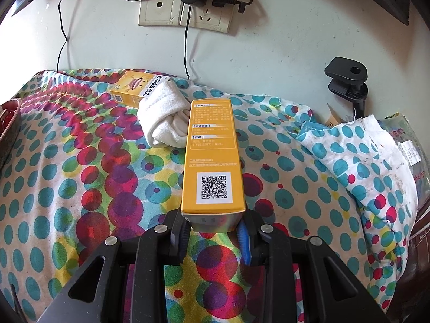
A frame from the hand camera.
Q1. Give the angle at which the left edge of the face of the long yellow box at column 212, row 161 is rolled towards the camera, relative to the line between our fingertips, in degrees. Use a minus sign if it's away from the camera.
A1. -2

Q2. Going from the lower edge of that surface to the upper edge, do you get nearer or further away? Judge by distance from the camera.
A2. further away

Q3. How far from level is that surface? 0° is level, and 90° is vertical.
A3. 14 degrees

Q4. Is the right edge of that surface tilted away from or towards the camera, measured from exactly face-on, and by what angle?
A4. 2 degrees towards

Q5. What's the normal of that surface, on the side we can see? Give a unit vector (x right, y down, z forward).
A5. x=-0.02, y=-0.54, z=-0.84

